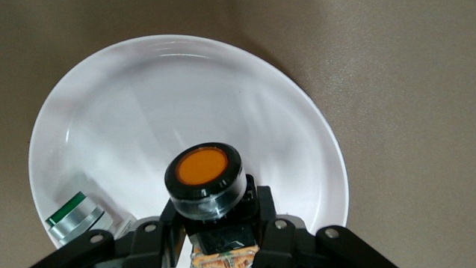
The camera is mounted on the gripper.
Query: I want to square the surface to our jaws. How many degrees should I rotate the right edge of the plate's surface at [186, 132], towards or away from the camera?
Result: turn it 6 degrees away from the camera
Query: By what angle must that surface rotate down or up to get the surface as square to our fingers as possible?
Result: turn it 8 degrees up
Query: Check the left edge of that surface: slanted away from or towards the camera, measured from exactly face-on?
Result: away
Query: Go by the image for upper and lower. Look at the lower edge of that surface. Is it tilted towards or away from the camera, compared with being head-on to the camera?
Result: away
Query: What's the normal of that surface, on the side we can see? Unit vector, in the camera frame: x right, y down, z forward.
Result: [-0.11, 0.38, -0.92]
